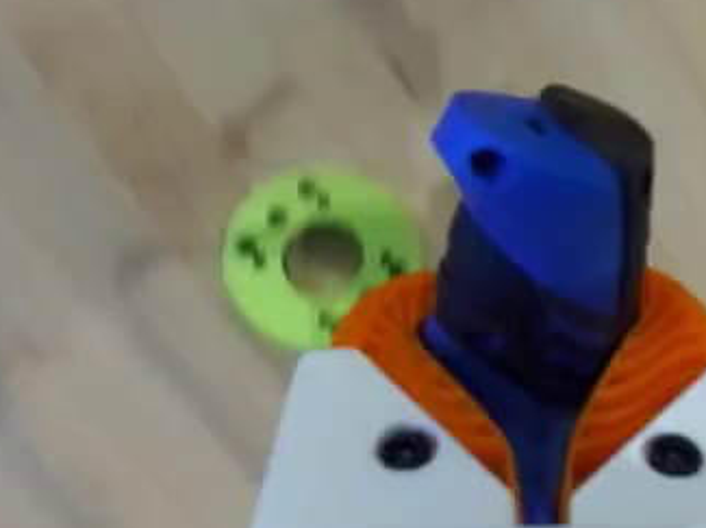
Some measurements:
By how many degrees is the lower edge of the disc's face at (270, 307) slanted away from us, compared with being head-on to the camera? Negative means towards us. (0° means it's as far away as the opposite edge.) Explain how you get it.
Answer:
Normal (right, down, forward): [0.07, 0.05, -1.00]
Result: 6
